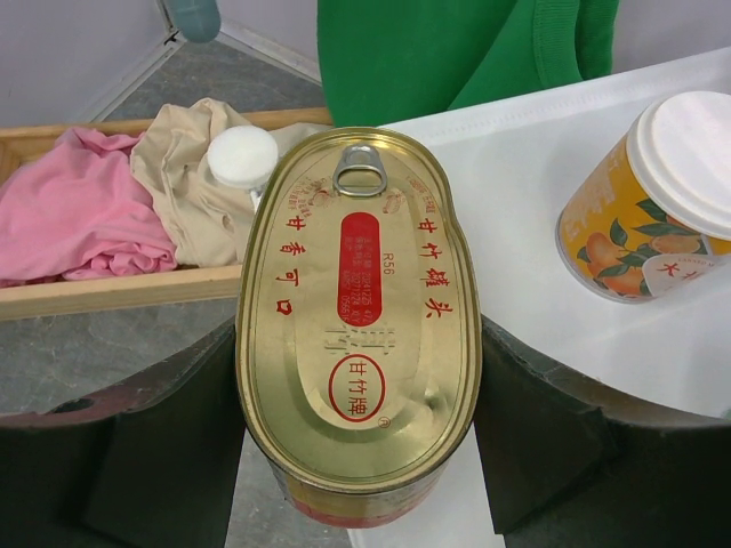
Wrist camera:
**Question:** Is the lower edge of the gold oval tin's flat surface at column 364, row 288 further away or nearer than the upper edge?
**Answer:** Nearer

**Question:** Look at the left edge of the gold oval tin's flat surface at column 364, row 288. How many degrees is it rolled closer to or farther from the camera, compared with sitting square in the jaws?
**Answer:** Closer to the camera by 1 deg

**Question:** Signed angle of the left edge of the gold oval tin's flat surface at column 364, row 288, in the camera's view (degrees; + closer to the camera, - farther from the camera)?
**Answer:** 2

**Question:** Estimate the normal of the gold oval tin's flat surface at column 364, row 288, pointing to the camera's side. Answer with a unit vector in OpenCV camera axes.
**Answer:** (0.03, -0.38, -0.92)

